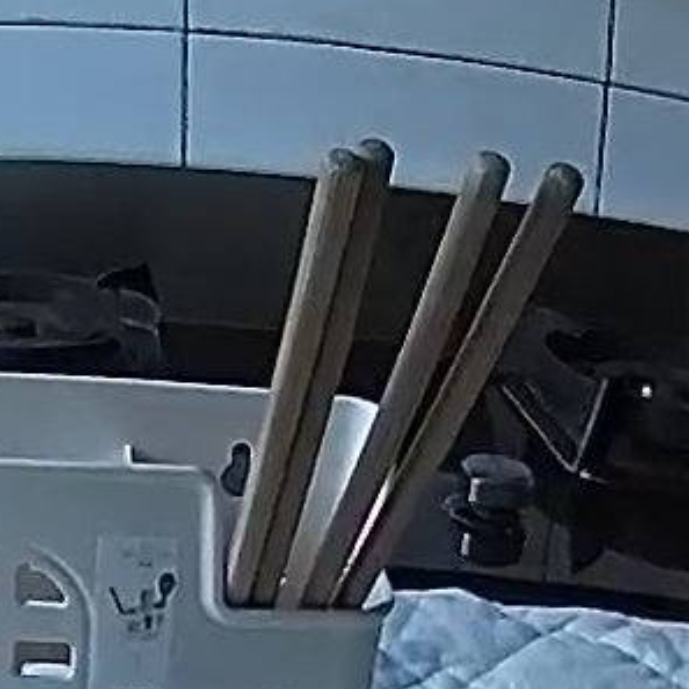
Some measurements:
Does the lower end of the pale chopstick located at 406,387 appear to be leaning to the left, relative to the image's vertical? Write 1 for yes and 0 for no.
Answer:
1
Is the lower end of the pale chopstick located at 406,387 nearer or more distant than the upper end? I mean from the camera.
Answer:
More distant.
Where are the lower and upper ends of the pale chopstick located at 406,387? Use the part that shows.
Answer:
301,616 and 501,156
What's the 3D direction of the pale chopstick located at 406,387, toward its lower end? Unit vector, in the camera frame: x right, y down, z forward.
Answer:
(-0.29, 0.72, 0.63)
